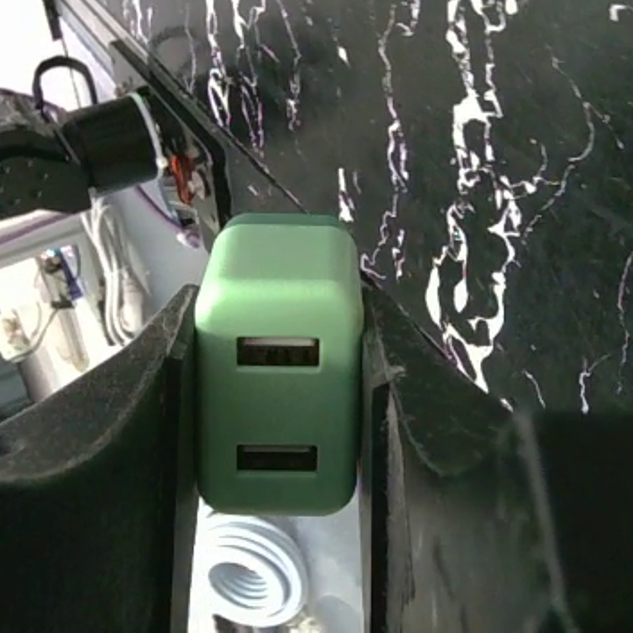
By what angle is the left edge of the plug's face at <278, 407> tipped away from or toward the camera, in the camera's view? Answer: 5 deg away from the camera.
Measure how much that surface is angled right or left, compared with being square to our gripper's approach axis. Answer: 3 deg left.
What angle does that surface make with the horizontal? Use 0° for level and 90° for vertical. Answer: 62 deg.
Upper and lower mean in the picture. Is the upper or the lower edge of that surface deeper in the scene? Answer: The lower edge.
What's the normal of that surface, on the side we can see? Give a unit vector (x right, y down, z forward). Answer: x=-0.04, y=0.31, z=-0.95
